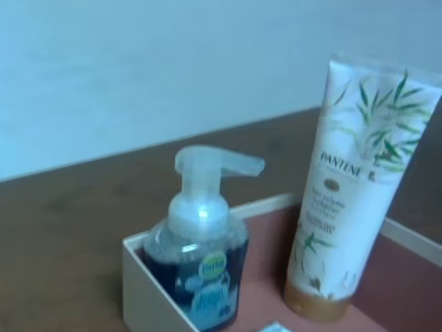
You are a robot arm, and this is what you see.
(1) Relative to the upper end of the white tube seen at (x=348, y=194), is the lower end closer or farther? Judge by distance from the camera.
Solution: Farther
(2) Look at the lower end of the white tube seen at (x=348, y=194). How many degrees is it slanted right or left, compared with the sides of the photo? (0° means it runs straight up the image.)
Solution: Left by 19°
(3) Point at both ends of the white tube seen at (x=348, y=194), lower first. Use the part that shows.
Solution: (x=305, y=316) and (x=395, y=59)
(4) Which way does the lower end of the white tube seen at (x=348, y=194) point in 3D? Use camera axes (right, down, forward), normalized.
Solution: [-0.13, 0.90, 0.41]
